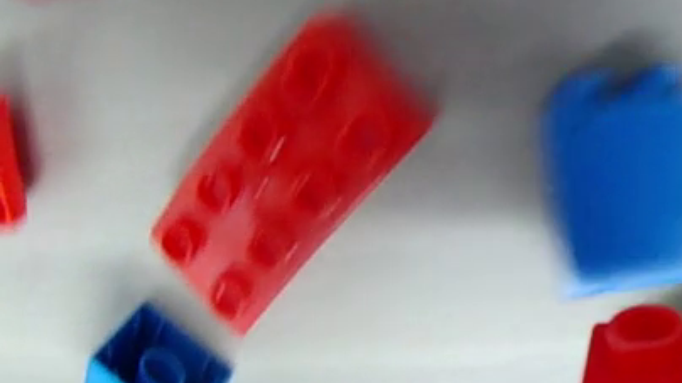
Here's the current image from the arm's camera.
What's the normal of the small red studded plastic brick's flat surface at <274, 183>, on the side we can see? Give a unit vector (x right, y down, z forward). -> [-0.19, 0.25, -0.95]
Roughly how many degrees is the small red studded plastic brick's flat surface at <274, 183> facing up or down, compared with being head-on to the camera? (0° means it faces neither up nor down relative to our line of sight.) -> 15° down
